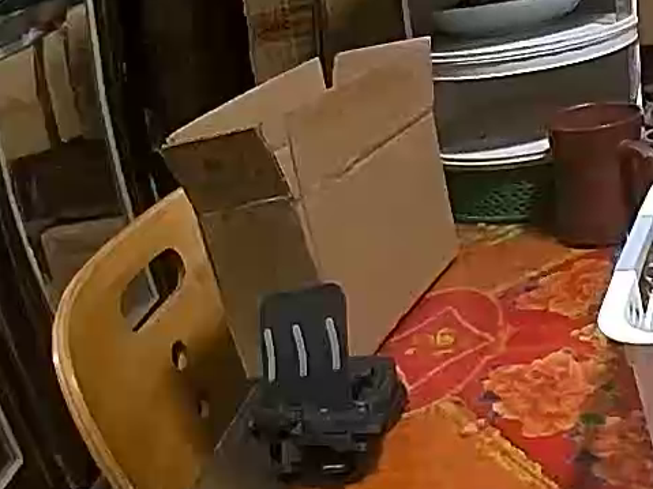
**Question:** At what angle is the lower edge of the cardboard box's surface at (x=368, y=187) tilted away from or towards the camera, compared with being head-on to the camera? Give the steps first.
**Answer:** Normal (right, down, forward): [0.80, -0.01, -0.59]
Result: 2° towards the camera

